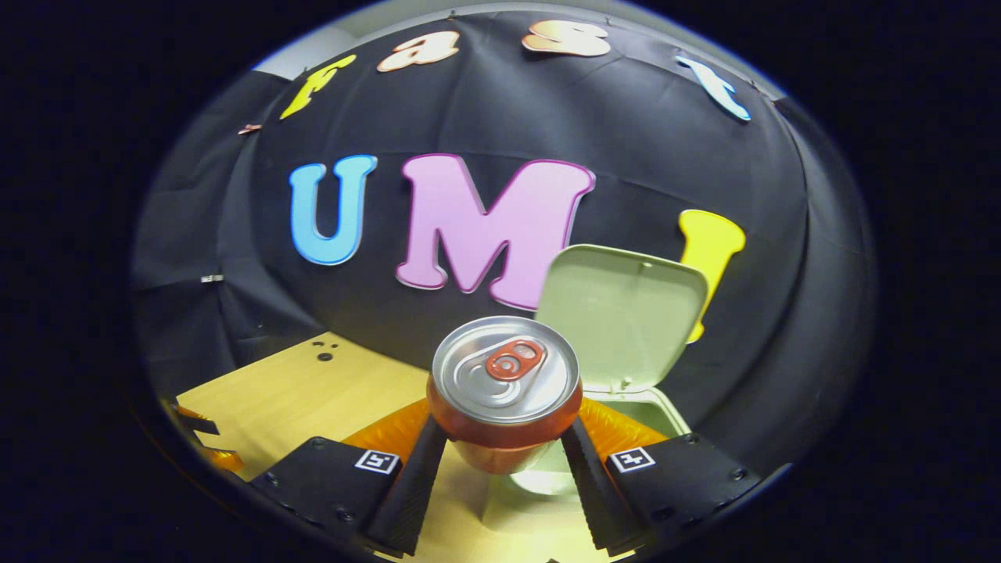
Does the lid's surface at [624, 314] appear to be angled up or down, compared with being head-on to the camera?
Down.
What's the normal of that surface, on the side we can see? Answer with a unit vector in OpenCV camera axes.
[-0.20, 0.27, -0.94]
